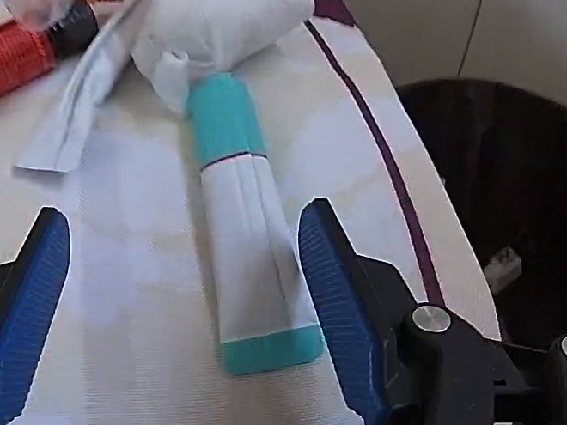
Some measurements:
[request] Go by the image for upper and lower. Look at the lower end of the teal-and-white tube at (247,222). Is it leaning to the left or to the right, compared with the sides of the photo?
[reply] To the right.
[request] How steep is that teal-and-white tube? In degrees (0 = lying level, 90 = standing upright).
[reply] 5°.
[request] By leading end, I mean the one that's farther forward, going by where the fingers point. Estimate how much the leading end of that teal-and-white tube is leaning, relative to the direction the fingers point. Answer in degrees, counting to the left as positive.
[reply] 7
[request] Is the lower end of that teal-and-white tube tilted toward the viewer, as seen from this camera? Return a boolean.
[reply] True
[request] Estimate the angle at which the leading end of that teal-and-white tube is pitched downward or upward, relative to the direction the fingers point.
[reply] 33° upward.
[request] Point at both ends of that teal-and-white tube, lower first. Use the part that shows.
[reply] (275,371) and (216,73)
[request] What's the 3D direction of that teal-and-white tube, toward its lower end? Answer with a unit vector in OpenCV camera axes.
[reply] [0.22, 0.87, -0.44]
